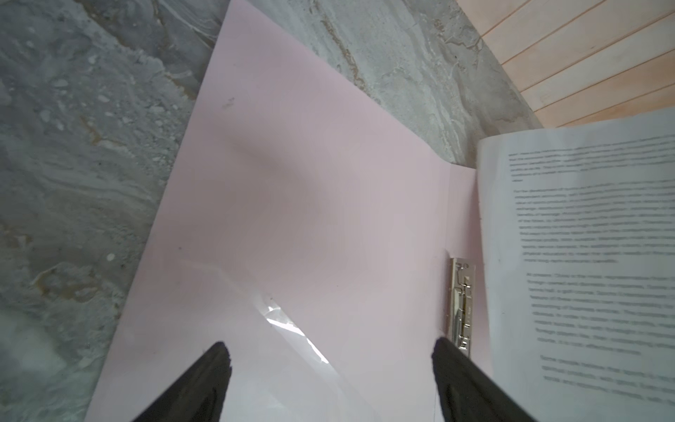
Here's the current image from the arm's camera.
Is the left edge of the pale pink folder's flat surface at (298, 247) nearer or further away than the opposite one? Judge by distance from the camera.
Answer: Nearer.
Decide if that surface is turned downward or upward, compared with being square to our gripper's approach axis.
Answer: Up.
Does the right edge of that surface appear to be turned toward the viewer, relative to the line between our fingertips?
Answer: No.
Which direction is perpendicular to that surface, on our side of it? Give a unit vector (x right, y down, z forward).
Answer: [0.54, -0.13, -0.83]
